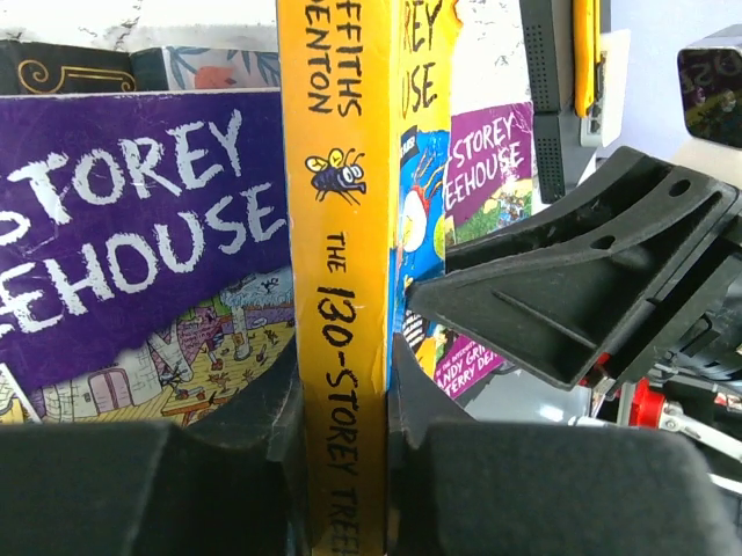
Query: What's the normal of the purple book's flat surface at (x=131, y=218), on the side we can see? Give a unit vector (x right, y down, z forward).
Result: (0.57, 0.33, -0.75)
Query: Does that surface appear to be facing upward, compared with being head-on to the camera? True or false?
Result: false
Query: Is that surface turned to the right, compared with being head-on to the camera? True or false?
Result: true
